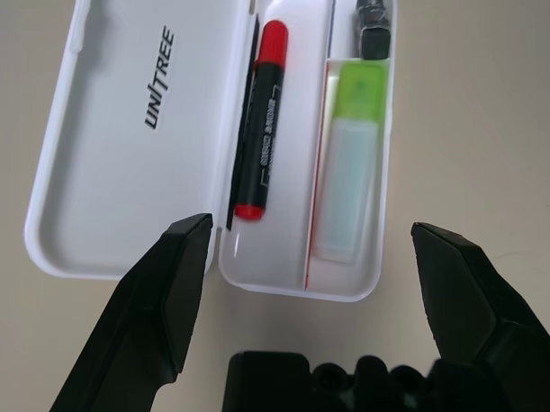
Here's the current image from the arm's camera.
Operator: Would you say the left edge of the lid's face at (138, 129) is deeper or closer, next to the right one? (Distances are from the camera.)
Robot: closer
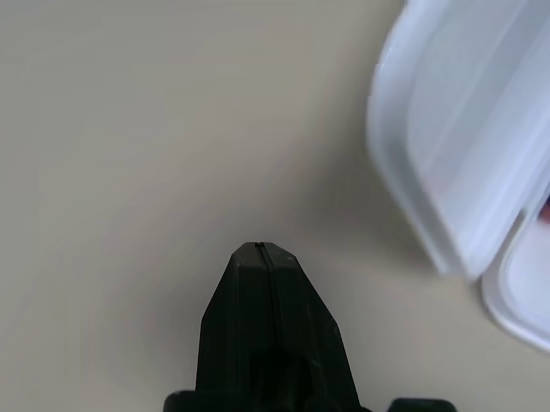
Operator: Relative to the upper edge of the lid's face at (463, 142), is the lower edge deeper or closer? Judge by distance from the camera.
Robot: deeper
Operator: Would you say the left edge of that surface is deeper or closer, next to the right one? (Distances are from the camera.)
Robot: closer
